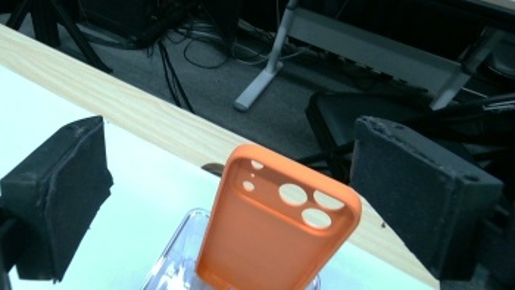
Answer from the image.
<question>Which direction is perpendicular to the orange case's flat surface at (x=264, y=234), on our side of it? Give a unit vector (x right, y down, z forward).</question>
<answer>[-0.29, 0.55, -0.78]</answer>
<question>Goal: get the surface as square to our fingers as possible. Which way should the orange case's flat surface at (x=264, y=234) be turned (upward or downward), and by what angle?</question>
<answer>Turn it 14 degrees upward</answer>
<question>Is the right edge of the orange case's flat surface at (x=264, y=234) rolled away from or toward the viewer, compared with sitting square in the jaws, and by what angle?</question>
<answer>25 degrees toward the viewer</answer>
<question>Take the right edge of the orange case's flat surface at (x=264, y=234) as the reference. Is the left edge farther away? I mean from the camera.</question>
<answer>Yes</answer>
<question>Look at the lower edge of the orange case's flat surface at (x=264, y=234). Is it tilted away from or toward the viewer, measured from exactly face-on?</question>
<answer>Away from the viewer</answer>
